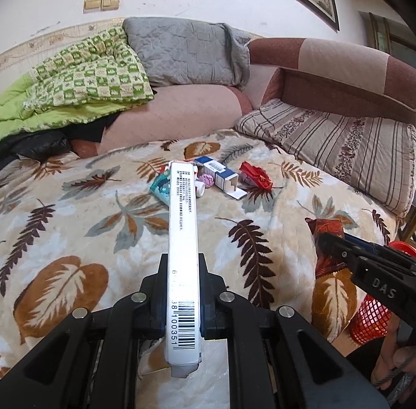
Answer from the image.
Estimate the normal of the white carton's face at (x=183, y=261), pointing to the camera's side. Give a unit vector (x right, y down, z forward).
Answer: (0.24, -0.53, -0.81)
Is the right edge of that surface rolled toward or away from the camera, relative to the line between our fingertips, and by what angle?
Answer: 7° away
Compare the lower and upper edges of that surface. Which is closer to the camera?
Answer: Lower
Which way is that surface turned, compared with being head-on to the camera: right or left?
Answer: Right
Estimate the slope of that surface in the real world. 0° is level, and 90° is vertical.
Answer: 22°
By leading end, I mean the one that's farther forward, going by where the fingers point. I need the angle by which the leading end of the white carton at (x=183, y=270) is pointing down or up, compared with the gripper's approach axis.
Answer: 44° up
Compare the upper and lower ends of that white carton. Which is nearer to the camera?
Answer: Lower
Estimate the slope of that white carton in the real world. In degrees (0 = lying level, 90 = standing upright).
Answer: 21°
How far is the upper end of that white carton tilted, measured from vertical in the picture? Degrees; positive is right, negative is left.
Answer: -1
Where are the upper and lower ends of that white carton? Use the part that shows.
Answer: (x=181, y=161) and (x=184, y=377)
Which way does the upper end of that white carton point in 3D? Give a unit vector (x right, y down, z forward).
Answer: (-0.08, -0.84, 0.53)
